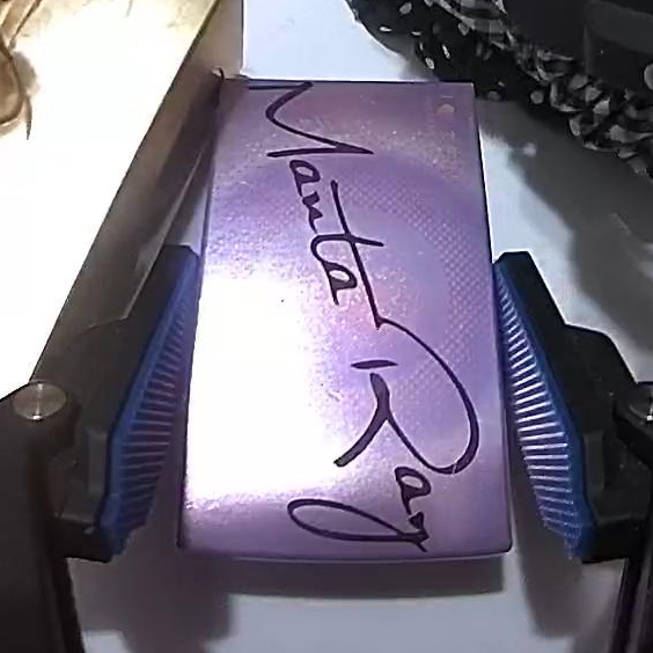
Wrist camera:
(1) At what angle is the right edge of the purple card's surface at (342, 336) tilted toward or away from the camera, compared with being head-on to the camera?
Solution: away from the camera by 3 deg
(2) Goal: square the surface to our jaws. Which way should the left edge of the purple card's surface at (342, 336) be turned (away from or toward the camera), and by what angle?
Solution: turn it away from the camera by 2 deg
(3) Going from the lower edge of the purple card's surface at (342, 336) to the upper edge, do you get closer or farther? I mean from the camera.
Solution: farther
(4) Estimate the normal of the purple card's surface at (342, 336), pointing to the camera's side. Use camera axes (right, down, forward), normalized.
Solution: [0.03, -0.30, -0.95]
